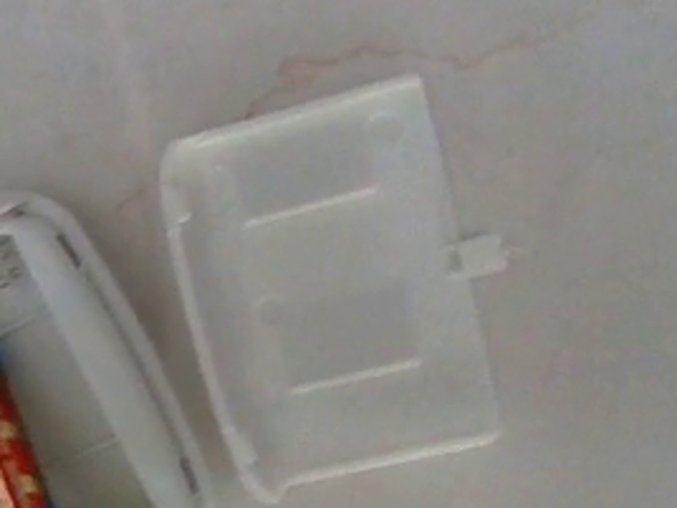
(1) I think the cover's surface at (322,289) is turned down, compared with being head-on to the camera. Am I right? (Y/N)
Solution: Y
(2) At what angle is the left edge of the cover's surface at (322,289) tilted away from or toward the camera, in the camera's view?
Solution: Toward the camera by 2 degrees
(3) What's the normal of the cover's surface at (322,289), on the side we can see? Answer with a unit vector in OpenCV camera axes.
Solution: (0.05, 0.13, -0.99)
